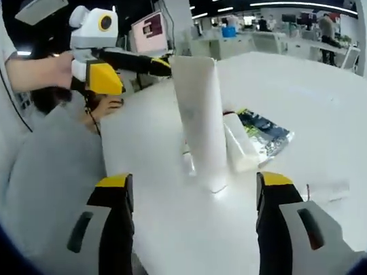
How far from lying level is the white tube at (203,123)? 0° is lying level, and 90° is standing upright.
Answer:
87 degrees
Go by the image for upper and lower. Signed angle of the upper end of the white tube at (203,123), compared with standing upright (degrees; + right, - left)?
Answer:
1
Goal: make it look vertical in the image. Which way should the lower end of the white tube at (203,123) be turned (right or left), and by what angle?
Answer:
Turn it 9 degrees left
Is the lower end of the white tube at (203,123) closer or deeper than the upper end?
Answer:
Deeper
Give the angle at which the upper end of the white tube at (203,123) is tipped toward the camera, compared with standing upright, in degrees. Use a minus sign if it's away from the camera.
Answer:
-3
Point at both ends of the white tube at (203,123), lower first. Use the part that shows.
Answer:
(214,193) and (191,53)
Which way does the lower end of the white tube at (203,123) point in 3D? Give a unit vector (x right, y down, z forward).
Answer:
x=0.21, y=0.78, z=0.59
